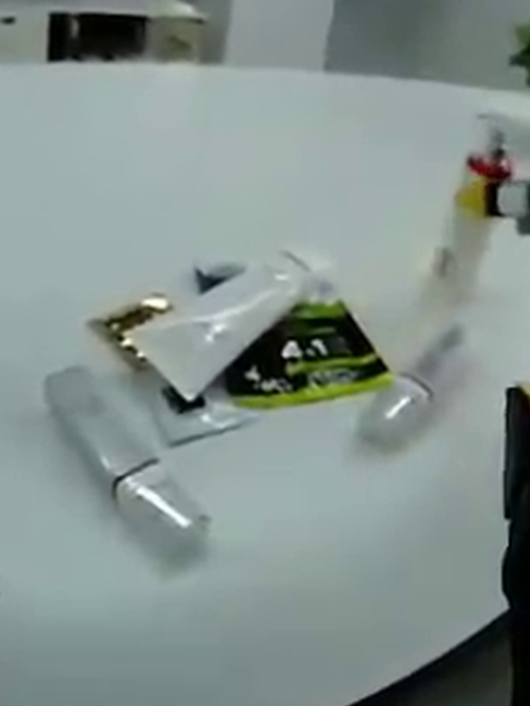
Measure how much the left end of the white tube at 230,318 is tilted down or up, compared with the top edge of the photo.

36° down

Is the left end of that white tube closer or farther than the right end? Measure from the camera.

Closer

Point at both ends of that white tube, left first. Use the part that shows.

147,375 and 311,257

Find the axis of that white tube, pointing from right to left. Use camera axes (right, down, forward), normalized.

(-0.60, 0.53, -0.60)

